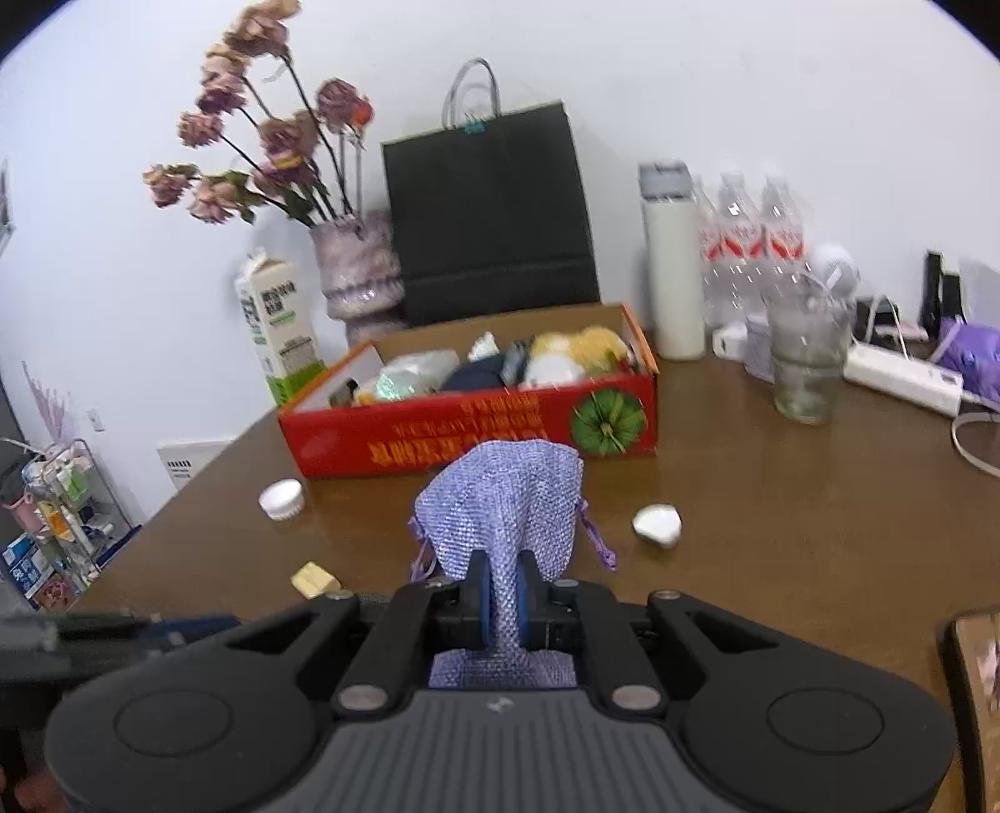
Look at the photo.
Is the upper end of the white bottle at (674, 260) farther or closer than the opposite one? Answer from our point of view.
Closer.

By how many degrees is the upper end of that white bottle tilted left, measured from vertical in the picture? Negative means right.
5

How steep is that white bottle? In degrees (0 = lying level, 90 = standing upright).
89°.

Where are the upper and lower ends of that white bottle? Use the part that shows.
(662, 161) and (681, 361)

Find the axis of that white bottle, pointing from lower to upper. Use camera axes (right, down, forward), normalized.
[-0.18, -0.90, -0.39]

